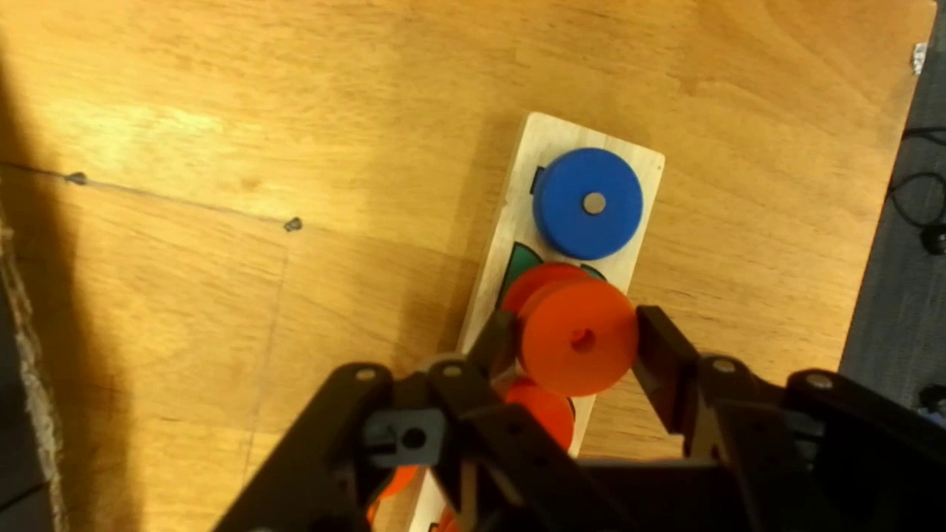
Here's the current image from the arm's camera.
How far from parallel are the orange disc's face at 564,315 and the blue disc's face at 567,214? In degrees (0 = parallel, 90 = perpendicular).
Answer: 3°.
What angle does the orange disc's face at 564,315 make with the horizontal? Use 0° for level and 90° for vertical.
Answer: 6°.
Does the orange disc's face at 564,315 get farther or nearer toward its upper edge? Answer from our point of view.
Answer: Nearer.
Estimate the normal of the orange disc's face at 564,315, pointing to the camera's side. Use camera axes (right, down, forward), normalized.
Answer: [0.06, 0.14, -0.99]
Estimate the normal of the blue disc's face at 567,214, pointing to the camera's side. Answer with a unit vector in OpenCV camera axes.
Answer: [0.11, 0.11, -0.99]
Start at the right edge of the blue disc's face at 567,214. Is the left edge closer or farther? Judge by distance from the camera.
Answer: Closer.
